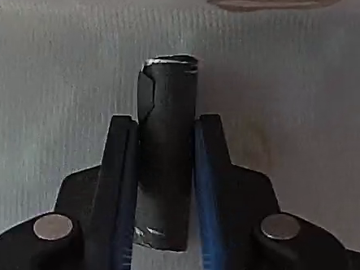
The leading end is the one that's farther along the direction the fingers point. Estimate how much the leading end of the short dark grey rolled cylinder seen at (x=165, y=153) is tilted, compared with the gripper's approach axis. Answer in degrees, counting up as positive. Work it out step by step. Ends: upper (x=165, y=54); lower (x=164, y=251)
Axis, lower to upper (right, down, forward): (0.00, -0.99, -0.12)
Fingers: (-0.03, -0.50, 0.86)
Result: 67
